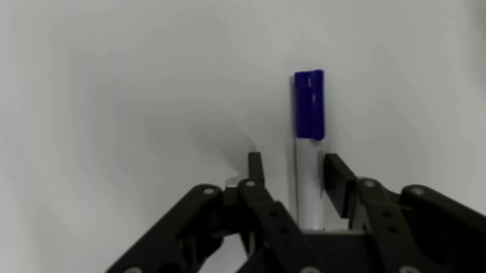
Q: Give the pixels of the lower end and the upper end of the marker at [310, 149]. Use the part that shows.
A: [310, 229] and [310, 70]
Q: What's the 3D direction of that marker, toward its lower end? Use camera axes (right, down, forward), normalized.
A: (0.06, 0.97, 0.23)
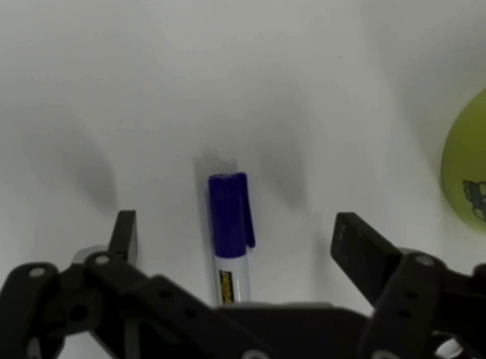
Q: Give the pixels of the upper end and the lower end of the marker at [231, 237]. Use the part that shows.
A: [229, 173] and [233, 304]
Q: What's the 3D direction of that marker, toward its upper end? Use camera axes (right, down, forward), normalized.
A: (-0.02, -0.99, -0.13)
